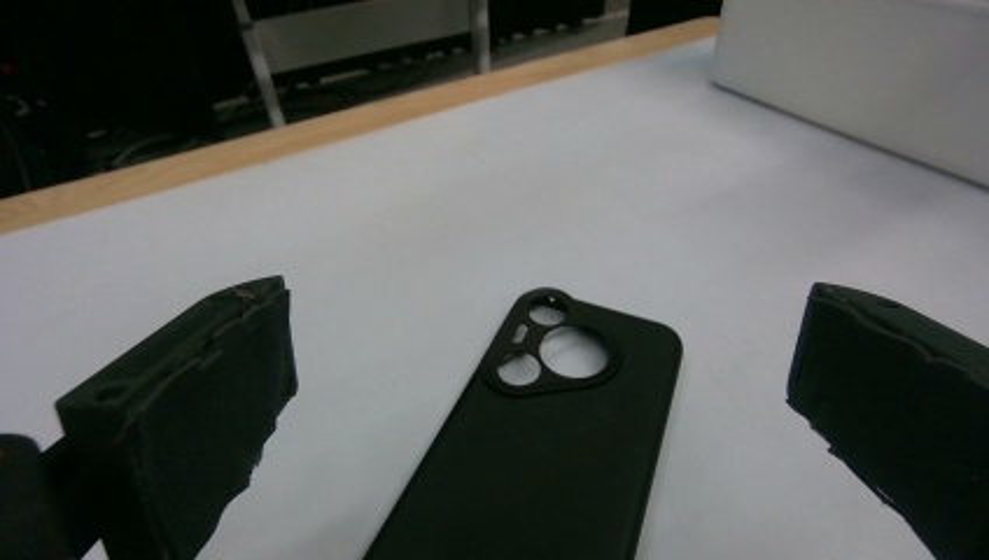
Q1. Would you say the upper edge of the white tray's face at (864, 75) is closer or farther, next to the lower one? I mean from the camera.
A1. closer

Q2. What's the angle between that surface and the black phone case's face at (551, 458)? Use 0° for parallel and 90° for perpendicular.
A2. 87 deg

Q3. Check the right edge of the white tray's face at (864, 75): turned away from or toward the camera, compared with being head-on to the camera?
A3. toward

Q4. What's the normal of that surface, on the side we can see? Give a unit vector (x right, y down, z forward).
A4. (-0.83, 0.43, -0.36)

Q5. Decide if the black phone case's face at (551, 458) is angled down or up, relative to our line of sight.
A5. up

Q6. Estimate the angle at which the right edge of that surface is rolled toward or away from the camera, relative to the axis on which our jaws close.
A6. toward by 1 deg

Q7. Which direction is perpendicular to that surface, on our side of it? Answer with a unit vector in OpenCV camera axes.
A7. (-0.01, -0.73, -0.68)

